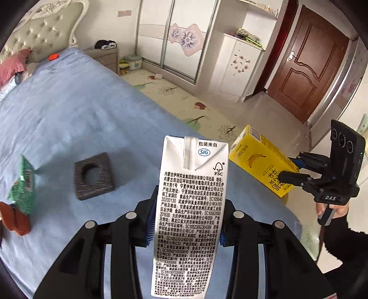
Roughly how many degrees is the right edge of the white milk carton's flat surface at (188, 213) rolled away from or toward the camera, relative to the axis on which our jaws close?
away by 1 deg
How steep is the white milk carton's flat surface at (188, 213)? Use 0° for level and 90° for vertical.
30 deg
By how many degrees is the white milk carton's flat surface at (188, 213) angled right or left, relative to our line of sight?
right by 3 deg
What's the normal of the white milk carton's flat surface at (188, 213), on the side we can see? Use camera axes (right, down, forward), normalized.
(0.02, -0.20, -0.98)
